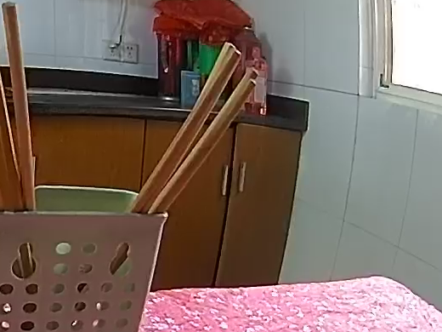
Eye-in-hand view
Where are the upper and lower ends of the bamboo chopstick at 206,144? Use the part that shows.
255,72 and 153,215
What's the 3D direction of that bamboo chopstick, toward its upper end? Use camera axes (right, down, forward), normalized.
[0.63, -0.77, -0.09]
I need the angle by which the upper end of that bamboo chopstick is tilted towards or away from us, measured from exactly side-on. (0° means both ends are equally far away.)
Towards us by 4°
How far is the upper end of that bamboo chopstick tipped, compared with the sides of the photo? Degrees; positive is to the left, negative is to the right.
-36
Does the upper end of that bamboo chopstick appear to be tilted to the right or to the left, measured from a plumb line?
To the right
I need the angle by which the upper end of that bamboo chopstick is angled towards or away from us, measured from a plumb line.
0°
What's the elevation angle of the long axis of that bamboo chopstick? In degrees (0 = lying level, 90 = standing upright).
60°
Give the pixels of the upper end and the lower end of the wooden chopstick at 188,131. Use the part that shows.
236,47 and 136,213
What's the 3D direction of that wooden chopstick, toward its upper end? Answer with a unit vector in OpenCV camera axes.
[0.57, -0.80, -0.19]
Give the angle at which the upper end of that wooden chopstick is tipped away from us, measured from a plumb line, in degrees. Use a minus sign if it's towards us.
-7
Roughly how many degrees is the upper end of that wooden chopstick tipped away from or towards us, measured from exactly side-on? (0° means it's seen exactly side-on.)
Towards us by 11°
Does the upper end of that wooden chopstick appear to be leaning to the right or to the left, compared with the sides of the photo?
To the right
